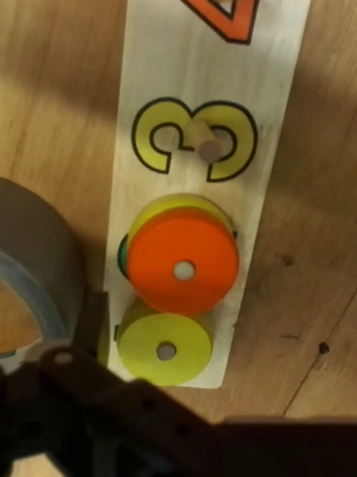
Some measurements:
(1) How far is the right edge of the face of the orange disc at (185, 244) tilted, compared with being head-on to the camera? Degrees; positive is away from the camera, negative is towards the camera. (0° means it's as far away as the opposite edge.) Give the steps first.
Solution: Normal (right, down, forward): [0.01, 0.40, -0.92]
Result: 2
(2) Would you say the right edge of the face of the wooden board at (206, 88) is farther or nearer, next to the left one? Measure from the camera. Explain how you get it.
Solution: Normal (right, down, forward): [0.09, 0.40, -0.91]
Result: Farther.
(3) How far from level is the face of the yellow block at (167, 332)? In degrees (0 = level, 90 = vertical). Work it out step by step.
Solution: Normal (right, down, forward): [0.03, 0.42, -0.91]
Up: [0.05, 0.42, -0.91]
Result: 1 degree.
